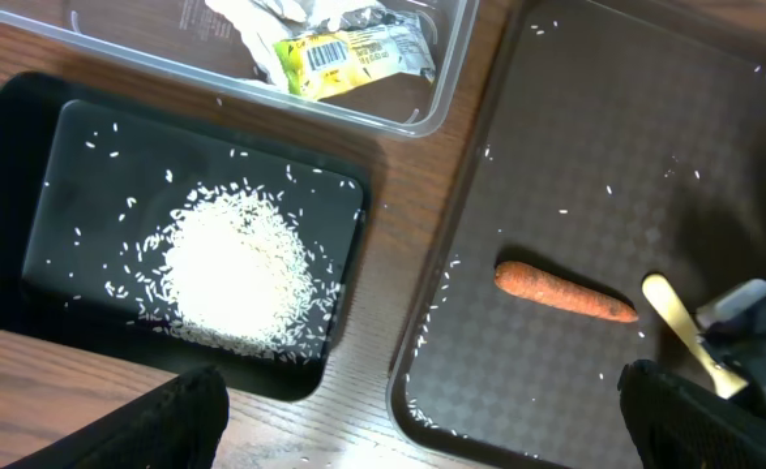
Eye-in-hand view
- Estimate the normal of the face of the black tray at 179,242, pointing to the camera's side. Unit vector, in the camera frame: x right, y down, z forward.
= [-0.04, 0.06, -1.00]
